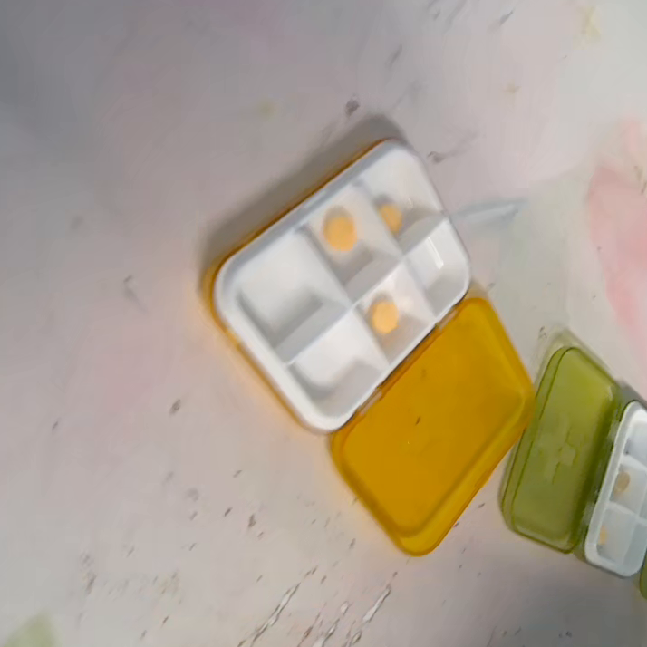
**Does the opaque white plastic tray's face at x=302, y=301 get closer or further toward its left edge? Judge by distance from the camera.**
Closer.

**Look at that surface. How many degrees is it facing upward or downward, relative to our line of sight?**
Down by 7°.

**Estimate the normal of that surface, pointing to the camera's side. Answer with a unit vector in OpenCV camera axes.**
x=0.47, y=0.14, z=-0.87

